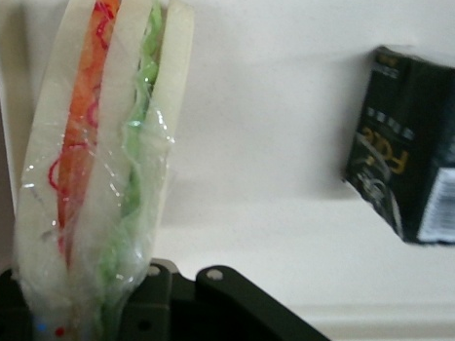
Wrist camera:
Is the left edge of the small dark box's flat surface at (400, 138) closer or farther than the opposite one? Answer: Farther
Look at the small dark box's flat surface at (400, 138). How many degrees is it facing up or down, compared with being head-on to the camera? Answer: Up by 6 degrees
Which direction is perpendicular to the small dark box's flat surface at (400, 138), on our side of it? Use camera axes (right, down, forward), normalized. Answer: (-0.95, -0.06, -0.30)
